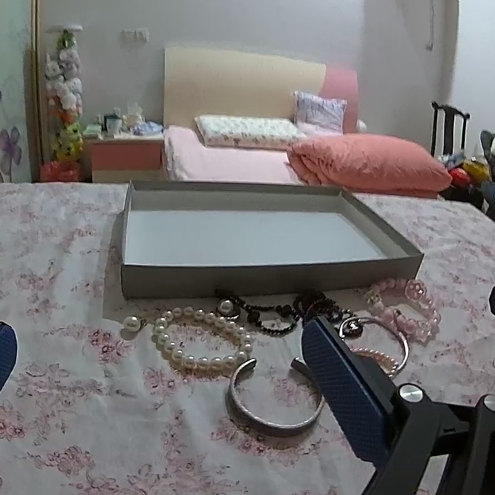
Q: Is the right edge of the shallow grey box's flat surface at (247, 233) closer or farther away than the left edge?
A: farther away
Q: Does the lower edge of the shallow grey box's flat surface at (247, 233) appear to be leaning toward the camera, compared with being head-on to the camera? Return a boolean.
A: true
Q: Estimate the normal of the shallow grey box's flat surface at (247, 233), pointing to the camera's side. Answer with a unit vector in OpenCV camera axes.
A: x=0.15, y=-0.85, z=-0.51
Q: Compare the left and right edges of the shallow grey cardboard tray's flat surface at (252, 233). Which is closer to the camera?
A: left
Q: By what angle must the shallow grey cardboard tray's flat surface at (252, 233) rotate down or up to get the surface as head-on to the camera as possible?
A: turn it 61 deg down
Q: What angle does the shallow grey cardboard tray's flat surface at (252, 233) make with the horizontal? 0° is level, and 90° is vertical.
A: 1 deg
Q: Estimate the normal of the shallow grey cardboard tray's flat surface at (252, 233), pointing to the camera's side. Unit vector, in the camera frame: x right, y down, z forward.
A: x=0.15, y=-0.85, z=-0.51
